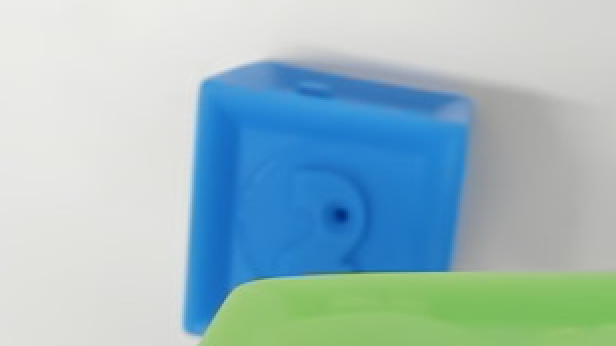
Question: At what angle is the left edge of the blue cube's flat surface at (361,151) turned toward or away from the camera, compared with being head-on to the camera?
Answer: away from the camera by 10°

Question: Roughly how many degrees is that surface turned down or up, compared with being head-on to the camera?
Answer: down by 5°

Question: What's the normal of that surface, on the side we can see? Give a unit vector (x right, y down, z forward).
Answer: x=-0.23, y=0.11, z=-0.97

